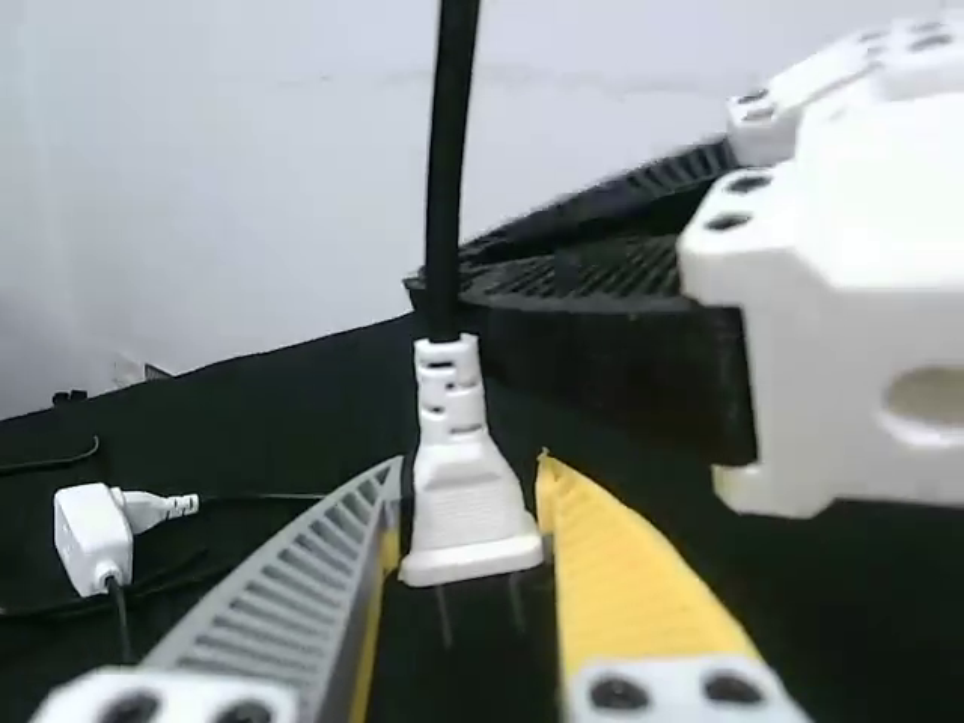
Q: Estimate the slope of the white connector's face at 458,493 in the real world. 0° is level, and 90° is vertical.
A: 73°
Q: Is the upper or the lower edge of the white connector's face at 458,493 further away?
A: the lower edge
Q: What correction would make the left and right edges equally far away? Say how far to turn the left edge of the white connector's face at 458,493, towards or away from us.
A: turn it 5° away from us
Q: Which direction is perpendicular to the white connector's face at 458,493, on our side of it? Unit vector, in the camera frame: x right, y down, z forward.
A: [0.12, 0.09, -0.99]
